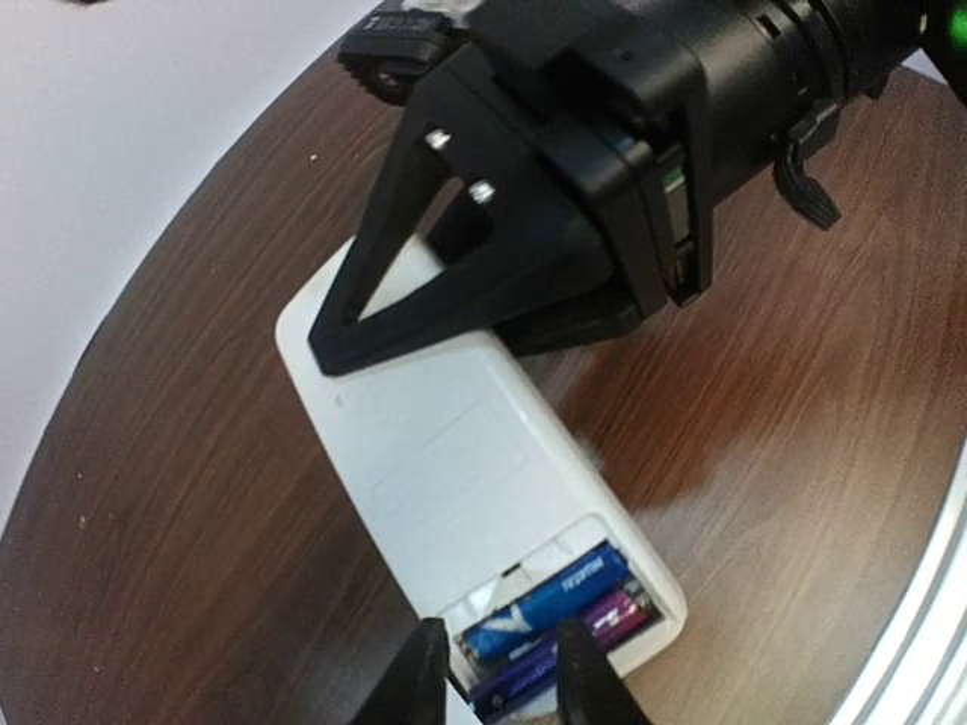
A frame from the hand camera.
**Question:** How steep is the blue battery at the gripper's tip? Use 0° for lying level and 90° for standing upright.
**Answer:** 10°

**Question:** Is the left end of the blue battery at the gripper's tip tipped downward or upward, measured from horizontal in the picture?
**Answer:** downward

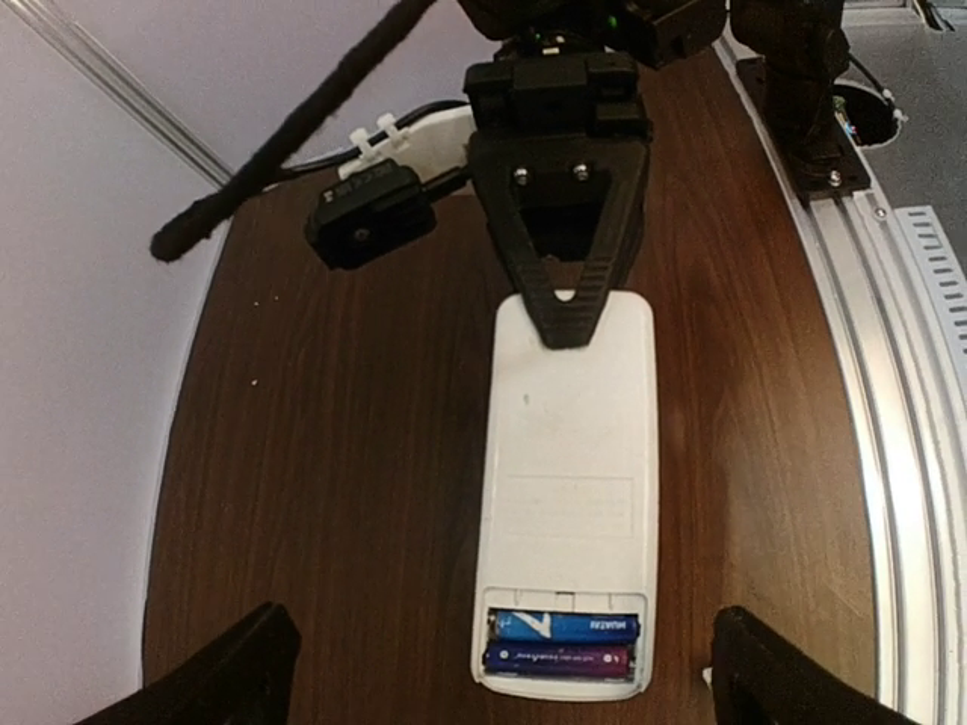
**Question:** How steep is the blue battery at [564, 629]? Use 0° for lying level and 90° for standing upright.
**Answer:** 8°

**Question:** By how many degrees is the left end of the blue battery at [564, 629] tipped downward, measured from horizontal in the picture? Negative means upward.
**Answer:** -2

